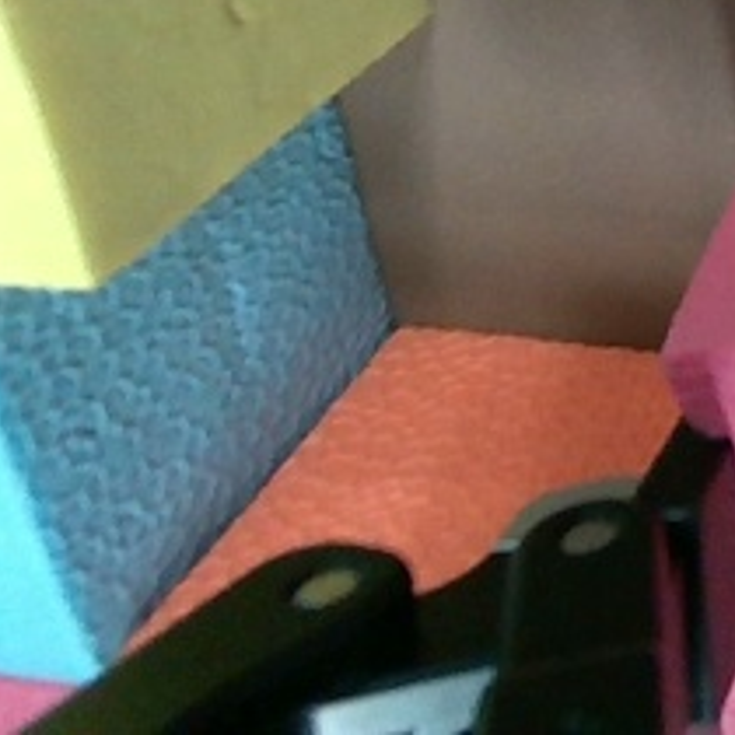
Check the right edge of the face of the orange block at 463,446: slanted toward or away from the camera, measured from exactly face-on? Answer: toward
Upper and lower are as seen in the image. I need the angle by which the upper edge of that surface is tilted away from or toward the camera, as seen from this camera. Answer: away by 48 degrees
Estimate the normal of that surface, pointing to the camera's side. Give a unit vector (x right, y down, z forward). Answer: [-0.17, -0.78, -0.61]
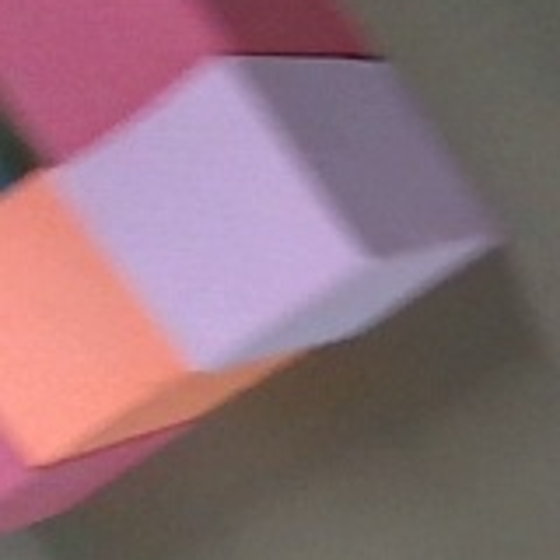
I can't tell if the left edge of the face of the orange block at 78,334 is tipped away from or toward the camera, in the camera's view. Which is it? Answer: away
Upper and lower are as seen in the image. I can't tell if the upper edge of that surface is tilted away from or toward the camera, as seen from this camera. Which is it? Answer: toward
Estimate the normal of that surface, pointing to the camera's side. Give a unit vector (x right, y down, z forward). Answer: [-0.60, 0.14, -0.79]
